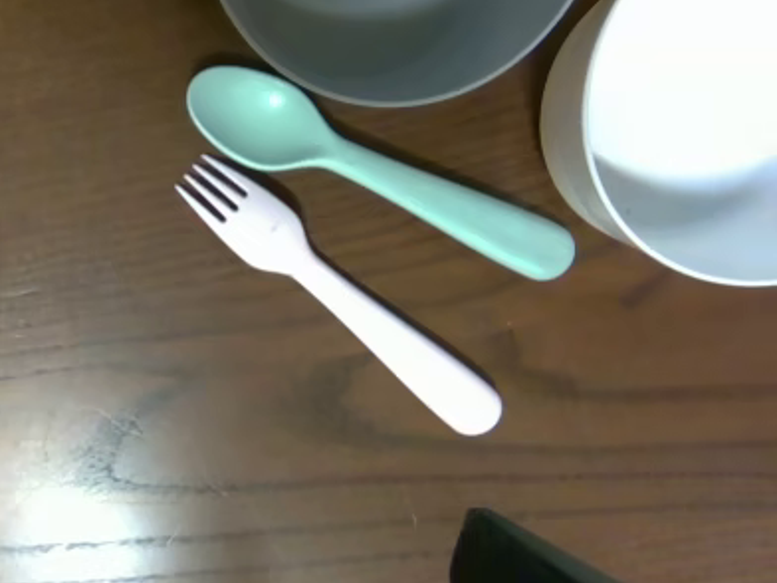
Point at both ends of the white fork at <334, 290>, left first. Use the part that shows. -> <190, 169> and <494, 425>
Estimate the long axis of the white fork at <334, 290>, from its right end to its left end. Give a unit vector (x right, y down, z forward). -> [-0.69, -0.63, -0.35]
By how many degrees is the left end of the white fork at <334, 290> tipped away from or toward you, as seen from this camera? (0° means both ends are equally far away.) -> Toward me by 19 degrees
